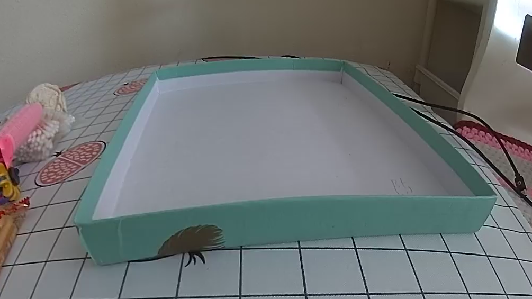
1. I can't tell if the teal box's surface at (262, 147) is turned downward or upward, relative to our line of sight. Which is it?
Upward
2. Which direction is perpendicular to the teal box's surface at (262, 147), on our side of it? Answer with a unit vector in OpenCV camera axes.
[0.00, -0.88, -0.48]
